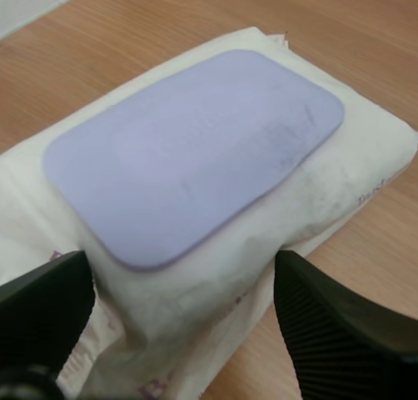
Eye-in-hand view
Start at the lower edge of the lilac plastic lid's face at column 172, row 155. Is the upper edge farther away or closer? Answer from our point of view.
farther away

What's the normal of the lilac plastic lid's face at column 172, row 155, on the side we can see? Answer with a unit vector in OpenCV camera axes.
x=0.03, y=-0.58, z=-0.81

